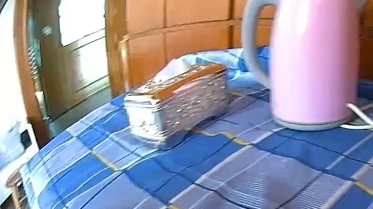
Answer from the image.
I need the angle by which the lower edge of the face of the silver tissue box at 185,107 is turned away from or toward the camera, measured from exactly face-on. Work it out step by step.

Normal (right, down, forward): [0.60, 0.07, -0.79]
Result: 6° away

